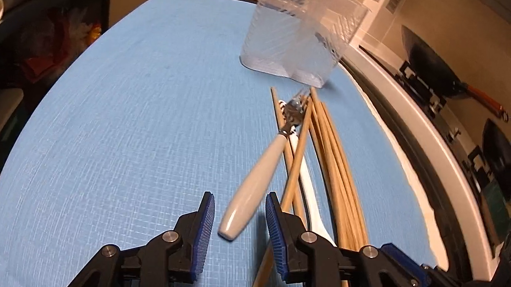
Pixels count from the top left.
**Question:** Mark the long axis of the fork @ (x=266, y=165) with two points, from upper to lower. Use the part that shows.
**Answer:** (x=304, y=90) and (x=224, y=238)

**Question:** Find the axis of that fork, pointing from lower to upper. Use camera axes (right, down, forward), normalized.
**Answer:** (0.38, -0.57, 0.72)

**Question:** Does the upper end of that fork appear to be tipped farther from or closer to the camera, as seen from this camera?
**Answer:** farther

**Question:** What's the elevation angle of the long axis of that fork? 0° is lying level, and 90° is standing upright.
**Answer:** 0°

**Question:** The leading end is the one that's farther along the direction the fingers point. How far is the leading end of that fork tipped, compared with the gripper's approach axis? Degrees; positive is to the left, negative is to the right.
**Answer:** -28

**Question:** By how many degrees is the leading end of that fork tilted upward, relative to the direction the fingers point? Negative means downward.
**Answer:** 25

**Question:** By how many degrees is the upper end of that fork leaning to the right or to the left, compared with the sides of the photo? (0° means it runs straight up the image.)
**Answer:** 28° right

